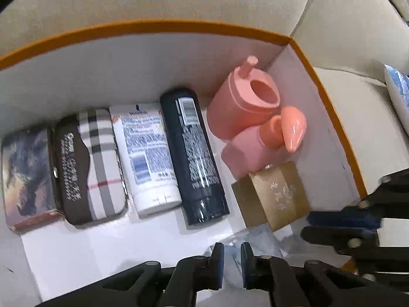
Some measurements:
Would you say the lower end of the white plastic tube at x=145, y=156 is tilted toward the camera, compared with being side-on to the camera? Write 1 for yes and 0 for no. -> 1
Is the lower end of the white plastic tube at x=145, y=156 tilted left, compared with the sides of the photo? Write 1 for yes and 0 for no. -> 0
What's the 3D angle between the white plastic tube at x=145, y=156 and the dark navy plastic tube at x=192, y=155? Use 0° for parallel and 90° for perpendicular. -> 11 deg.
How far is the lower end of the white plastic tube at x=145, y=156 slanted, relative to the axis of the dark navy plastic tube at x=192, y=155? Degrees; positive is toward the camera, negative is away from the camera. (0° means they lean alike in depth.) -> 11
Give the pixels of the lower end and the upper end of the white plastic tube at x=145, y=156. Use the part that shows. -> x=160, y=211 and x=135, y=101
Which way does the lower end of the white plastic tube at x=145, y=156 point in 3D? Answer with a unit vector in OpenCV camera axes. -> [0.31, 0.85, -0.43]
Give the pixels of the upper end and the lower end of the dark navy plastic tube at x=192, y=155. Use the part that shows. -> x=175, y=88 and x=211, y=221
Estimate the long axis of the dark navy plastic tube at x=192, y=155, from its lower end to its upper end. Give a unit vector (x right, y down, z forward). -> [-0.27, -0.93, 0.26]
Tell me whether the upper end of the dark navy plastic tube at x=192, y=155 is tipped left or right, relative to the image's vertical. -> Left.
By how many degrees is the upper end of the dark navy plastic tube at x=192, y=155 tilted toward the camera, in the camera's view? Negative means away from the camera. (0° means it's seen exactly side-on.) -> -17
